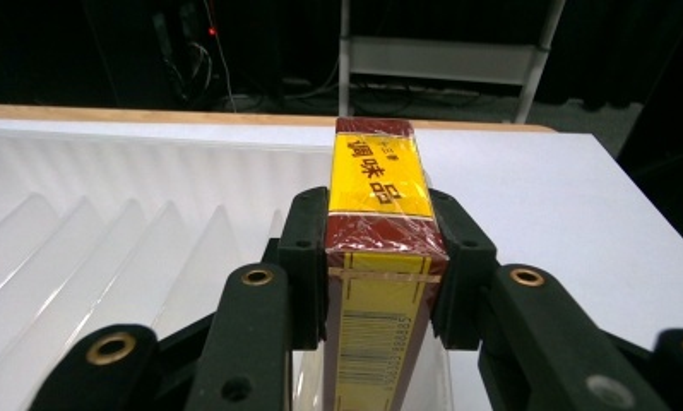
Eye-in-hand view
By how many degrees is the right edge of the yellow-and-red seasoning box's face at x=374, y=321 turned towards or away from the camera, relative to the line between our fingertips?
2° towards
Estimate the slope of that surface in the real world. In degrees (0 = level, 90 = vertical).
84°
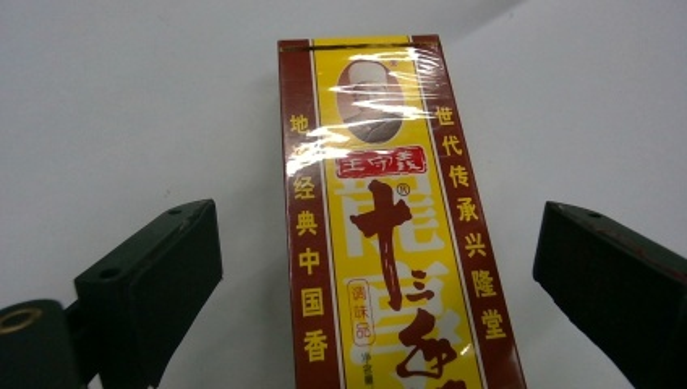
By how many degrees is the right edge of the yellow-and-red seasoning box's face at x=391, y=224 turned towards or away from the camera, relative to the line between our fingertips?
3° away
